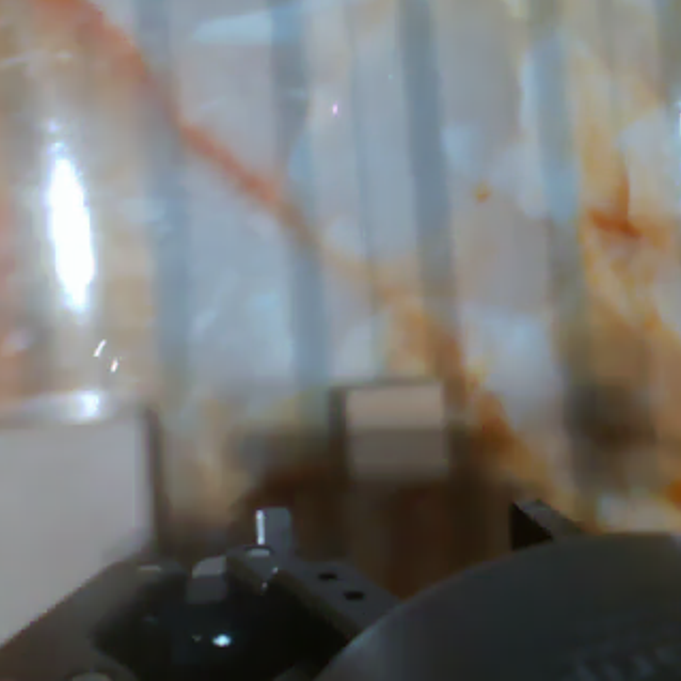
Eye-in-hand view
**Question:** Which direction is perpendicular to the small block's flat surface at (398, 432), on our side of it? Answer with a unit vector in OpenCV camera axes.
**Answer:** [0.16, 0.01, -0.99]

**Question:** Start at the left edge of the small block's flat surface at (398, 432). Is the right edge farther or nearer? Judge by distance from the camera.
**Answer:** farther

